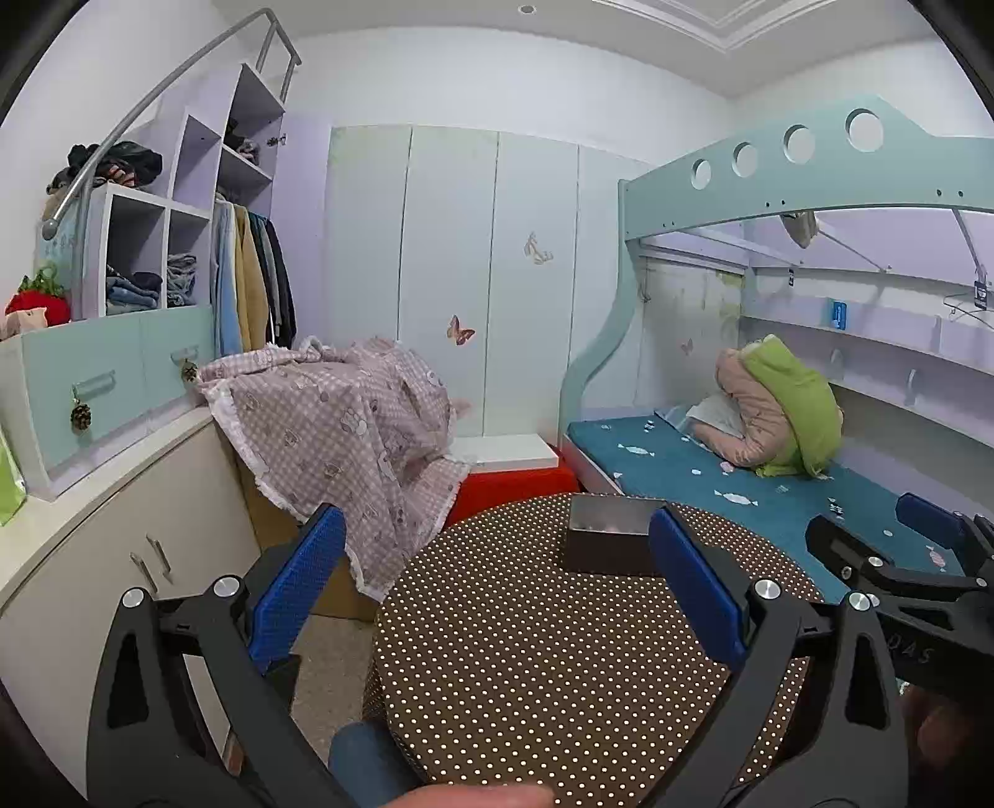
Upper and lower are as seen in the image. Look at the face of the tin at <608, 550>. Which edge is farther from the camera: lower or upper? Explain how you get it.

Normal (right, down, forward): (-0.23, 0.25, -0.94)
Result: the lower edge

